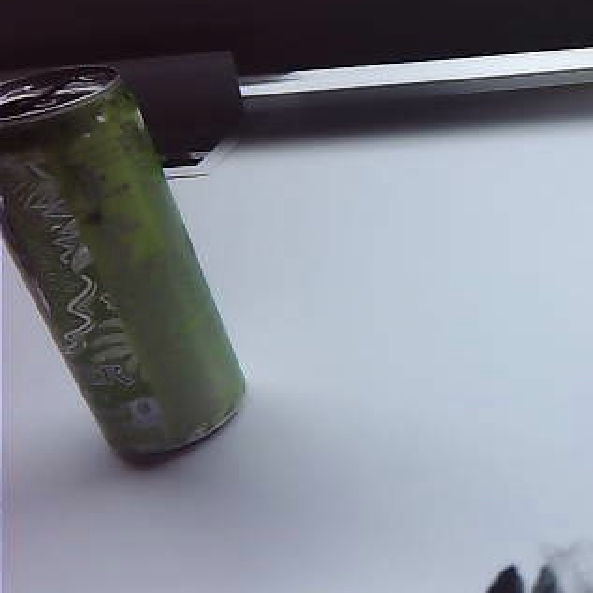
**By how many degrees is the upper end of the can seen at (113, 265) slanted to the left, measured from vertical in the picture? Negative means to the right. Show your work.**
Ends: upper (47, 71); lower (176, 449)
Result: 19

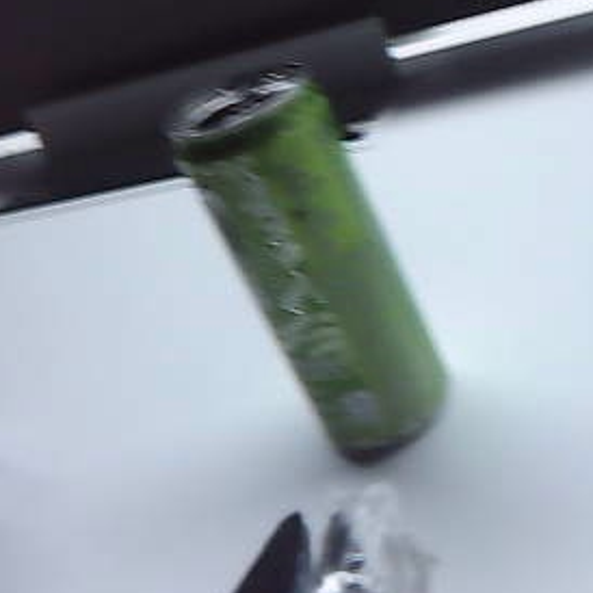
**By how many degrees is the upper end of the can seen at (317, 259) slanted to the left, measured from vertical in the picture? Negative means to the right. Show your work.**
Ends: upper (235, 79); lower (402, 444)
Result: 25

